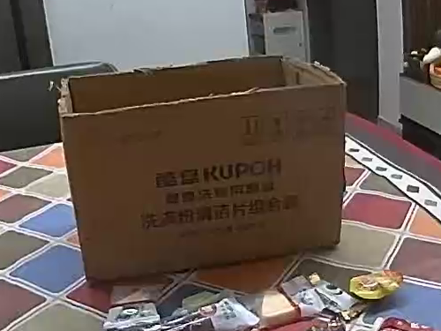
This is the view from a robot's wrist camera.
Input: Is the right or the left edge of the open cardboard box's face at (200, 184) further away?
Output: Right.
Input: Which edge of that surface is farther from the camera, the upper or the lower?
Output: Lower.
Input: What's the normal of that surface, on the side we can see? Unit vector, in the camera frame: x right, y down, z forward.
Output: [0.23, 0.37, -0.90]
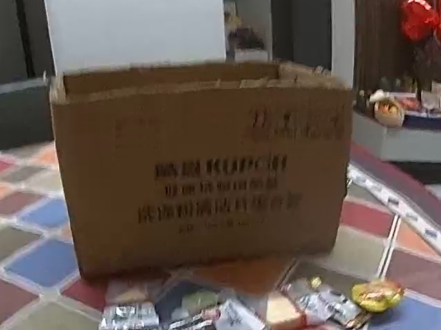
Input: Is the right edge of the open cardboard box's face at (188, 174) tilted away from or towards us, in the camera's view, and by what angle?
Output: Away by 13°.
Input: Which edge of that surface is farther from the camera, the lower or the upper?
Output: Lower.
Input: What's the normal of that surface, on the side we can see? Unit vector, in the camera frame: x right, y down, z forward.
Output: [0.27, 0.37, -0.89]
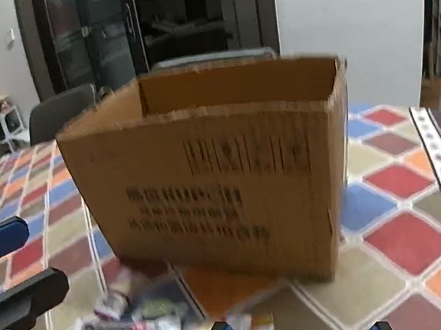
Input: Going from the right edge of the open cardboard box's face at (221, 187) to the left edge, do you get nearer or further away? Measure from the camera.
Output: Further away.
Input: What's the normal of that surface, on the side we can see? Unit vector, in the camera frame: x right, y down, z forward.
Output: [-0.35, 0.54, -0.77]
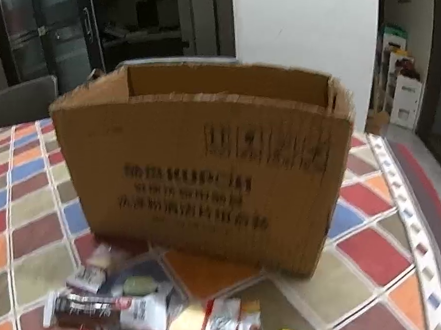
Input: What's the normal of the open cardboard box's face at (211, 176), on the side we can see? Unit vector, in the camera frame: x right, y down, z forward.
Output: [-0.26, 0.49, -0.83]
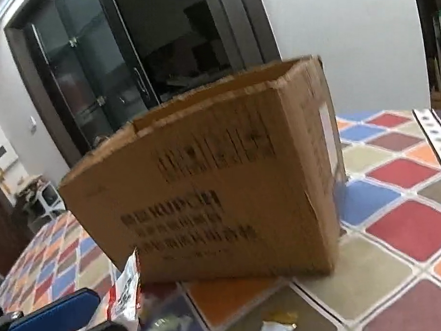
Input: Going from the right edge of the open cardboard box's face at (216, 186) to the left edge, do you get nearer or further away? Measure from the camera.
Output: Further away.
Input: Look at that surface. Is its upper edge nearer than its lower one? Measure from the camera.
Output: Yes.
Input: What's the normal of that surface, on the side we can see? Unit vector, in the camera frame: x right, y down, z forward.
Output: [-0.36, 0.50, -0.79]
